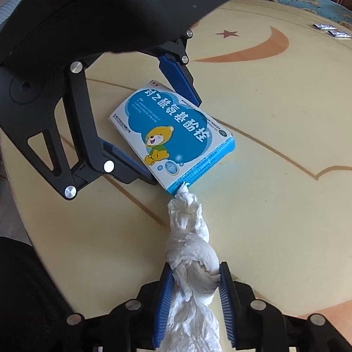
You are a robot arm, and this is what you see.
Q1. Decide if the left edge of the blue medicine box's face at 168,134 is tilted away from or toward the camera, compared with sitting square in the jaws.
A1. away

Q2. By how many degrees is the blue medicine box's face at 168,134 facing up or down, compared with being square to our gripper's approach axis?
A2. 24 deg up

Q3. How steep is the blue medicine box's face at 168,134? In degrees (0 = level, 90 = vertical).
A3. 5 deg

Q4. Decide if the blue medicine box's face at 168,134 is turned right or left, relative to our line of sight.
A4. left

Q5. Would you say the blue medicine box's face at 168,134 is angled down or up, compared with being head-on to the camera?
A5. up

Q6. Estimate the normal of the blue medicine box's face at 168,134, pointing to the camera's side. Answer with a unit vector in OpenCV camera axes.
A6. x=-0.26, y=-0.36, z=-0.89

